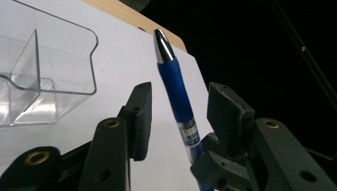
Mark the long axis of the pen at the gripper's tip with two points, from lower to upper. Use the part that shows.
x=197, y=162 and x=157, y=29

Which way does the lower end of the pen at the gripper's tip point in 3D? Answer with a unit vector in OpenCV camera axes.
(0.28, 0.86, 0.42)

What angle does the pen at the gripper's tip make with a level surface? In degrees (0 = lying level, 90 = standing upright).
20°

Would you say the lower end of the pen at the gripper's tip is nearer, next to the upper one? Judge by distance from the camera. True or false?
false

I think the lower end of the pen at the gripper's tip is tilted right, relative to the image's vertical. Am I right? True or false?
true

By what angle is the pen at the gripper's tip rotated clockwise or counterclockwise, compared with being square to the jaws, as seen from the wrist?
17° counterclockwise

